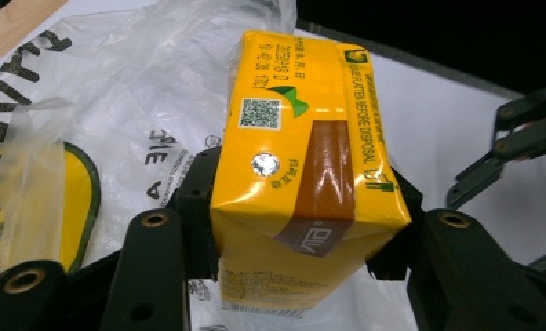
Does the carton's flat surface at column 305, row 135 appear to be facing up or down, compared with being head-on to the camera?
Up

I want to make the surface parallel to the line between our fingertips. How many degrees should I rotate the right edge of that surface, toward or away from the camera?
Turn it 4° toward the camera

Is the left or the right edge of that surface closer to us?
Left

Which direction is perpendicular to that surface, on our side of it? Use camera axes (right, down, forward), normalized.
x=0.12, y=-0.52, z=-0.85

